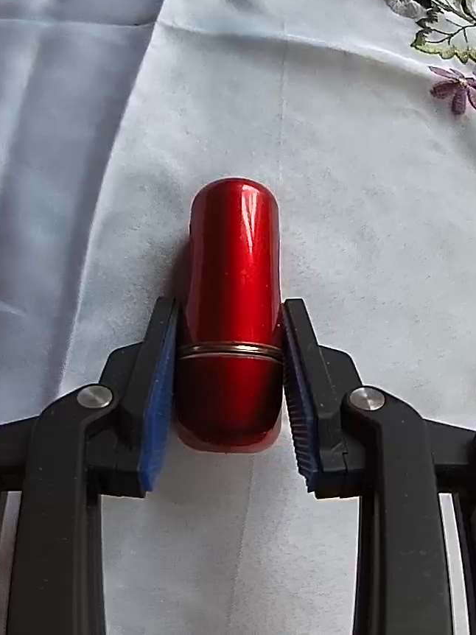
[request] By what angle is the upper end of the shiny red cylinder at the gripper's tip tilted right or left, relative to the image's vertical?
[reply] 1° right
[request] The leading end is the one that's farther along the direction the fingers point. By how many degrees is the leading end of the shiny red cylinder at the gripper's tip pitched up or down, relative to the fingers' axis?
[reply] 49° up
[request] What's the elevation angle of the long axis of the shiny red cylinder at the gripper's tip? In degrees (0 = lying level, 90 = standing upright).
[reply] 0°
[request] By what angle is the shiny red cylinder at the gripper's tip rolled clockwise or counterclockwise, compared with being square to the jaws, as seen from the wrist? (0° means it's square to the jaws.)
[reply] 2° clockwise
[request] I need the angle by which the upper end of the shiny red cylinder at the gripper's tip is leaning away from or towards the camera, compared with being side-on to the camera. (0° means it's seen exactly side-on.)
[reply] 12° away
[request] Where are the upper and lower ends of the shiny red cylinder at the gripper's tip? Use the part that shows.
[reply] x=234, y=178 and x=229, y=452
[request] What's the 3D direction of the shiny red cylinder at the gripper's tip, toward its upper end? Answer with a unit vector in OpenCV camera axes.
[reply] x=0.01, y=-0.98, z=0.18
